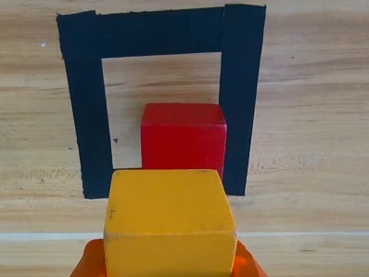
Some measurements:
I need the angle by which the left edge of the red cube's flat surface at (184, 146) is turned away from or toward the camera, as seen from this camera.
toward the camera by 1 degree
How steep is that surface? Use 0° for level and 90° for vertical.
0 degrees
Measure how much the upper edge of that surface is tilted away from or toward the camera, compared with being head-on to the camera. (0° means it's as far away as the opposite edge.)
toward the camera by 20 degrees
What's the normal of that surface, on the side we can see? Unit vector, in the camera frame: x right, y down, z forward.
[0.02, 0.33, -0.94]
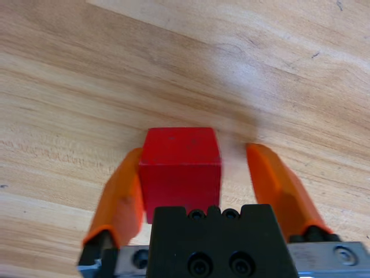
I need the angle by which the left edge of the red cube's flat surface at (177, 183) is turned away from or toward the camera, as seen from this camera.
away from the camera by 3 degrees
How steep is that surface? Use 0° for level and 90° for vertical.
2 degrees
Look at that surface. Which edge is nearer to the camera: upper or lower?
the upper edge
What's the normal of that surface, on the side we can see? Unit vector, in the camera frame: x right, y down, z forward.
[-0.02, 0.45, -0.89]
